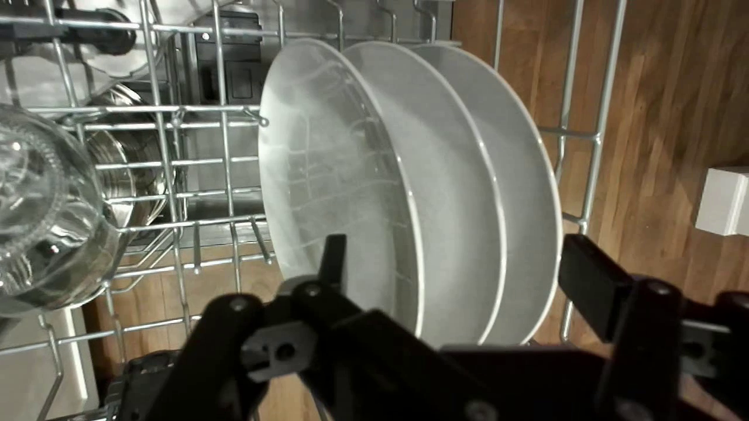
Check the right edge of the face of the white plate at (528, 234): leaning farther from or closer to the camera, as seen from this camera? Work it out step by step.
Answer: Normal (right, down, forward): [-0.70, 0.18, -0.69]
Result: closer to the camera
